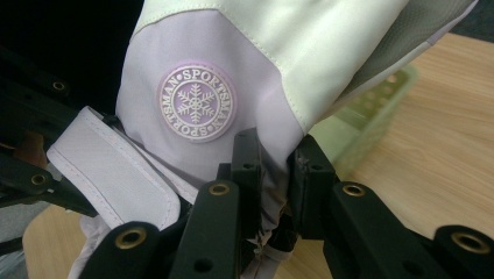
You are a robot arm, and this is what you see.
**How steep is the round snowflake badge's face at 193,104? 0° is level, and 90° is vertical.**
51°.

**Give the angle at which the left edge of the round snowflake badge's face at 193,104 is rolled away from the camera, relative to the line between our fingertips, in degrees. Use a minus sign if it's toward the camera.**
2

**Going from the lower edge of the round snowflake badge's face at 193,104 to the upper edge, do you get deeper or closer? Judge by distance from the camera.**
Closer.

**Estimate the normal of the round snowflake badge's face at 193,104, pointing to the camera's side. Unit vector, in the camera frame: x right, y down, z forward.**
x=-0.03, y=0.27, z=-0.96

